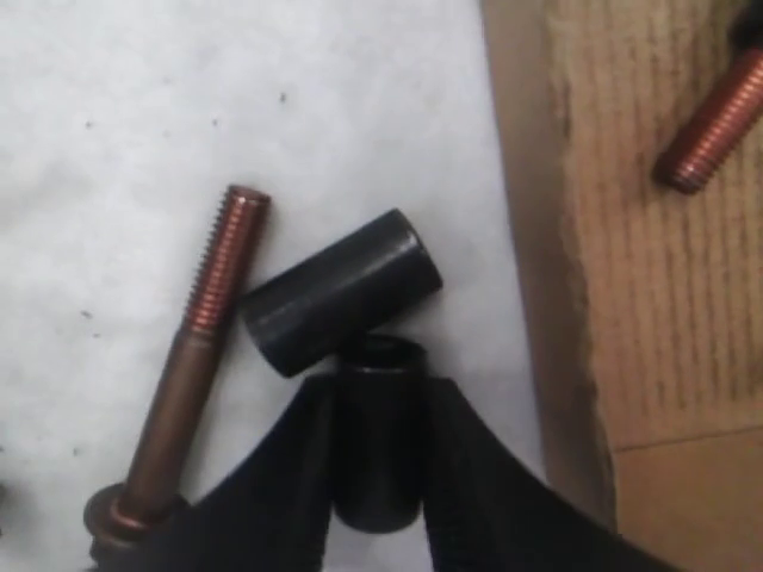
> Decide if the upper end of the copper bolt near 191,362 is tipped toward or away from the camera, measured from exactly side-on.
toward
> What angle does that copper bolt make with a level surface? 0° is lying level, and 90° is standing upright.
1°
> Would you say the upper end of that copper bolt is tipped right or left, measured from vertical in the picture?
right
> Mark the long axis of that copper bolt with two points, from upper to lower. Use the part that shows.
248,188 and 125,566
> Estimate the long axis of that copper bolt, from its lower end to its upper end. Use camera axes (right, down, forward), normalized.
[0.34, -0.92, -0.20]
